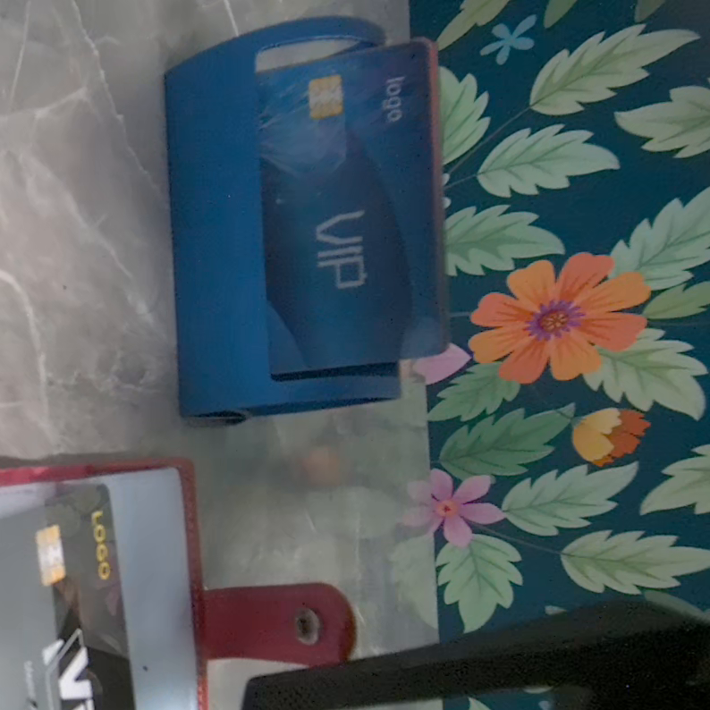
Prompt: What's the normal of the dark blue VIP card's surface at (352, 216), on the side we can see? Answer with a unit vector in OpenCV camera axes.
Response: [0.48, -0.18, -0.86]

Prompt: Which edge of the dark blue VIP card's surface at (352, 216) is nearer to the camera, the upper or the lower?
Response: Lower

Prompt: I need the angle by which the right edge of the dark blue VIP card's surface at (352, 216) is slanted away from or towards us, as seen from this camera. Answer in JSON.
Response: {"direction": "away", "degrees": 28}

